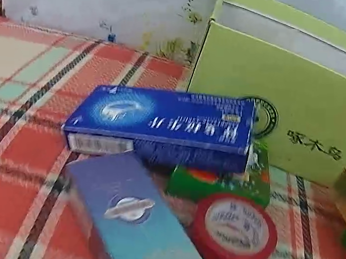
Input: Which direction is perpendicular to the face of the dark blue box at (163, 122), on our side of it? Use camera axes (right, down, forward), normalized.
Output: x=-0.01, y=-0.81, z=-0.58
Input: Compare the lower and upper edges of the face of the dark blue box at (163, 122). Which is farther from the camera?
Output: the upper edge
